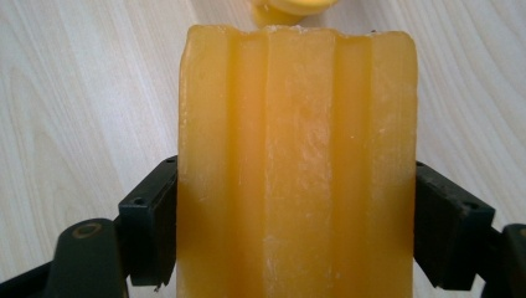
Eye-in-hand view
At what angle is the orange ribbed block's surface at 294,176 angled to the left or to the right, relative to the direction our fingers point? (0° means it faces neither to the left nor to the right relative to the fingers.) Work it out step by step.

Normal (right, down, forward): (-0.01, 0.01, -1.00)
Fingers: (-0.01, -0.30, 0.96)
Result: 1 deg left.

